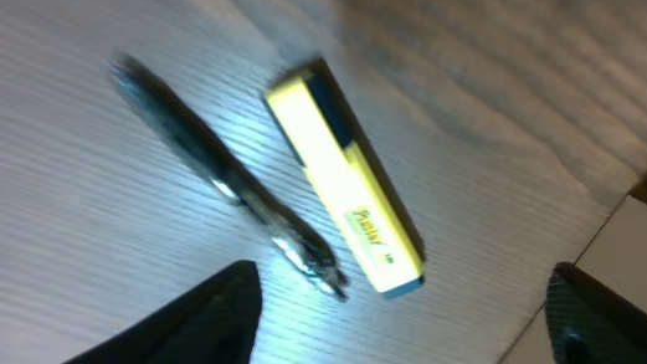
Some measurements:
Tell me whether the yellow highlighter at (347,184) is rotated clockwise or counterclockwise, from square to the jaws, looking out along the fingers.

Counterclockwise.

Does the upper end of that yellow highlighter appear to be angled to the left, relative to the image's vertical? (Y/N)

Y

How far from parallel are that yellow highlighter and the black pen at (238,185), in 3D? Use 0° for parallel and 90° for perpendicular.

12°.

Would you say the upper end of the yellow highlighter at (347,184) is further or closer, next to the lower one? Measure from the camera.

Closer.

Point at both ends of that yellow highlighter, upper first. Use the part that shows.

(289,76) and (406,294)

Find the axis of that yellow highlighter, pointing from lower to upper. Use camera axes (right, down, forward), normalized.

[-0.45, -0.80, -0.40]

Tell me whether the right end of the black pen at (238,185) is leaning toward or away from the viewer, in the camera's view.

Away from the viewer.

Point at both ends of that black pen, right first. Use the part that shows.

(350,292) and (110,60)

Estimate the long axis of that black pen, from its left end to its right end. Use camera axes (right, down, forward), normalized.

[0.63, 0.69, 0.34]

